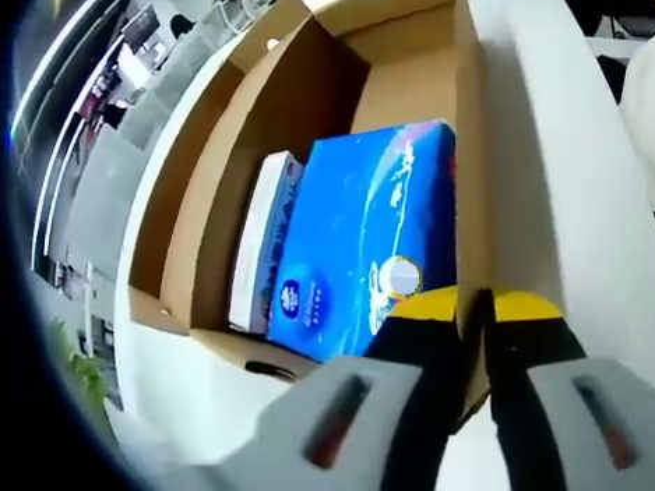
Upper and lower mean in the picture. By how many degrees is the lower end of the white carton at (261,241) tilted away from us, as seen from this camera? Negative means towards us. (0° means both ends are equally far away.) -11
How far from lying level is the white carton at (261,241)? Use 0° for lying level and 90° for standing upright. 1 degree
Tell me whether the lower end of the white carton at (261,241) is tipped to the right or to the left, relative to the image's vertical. to the left
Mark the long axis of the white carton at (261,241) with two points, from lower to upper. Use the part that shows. (246,331) and (288,152)
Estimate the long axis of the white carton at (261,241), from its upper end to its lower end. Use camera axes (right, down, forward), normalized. x=-0.21, y=0.95, z=-0.23
